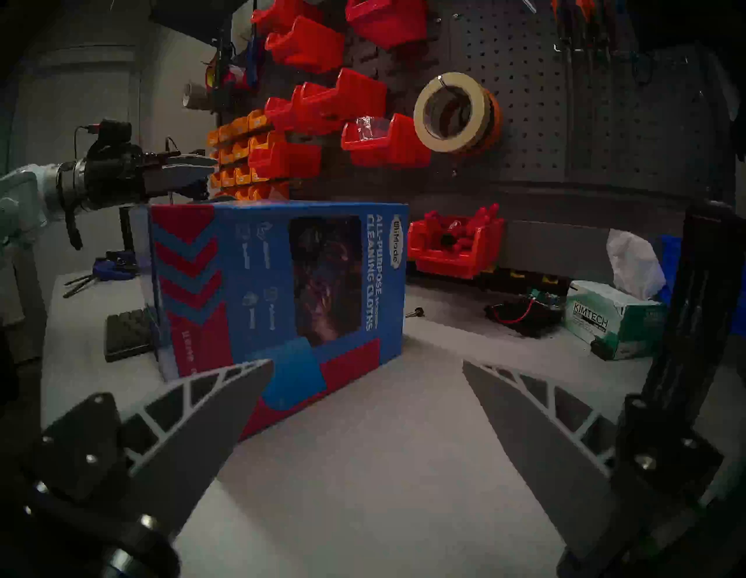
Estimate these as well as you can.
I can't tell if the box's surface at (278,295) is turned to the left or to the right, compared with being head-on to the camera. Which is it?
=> To the right.
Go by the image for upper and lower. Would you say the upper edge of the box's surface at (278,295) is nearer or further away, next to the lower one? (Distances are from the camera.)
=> Nearer.
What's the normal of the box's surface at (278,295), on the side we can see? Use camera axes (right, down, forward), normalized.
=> x=0.71, y=0.21, z=-0.67
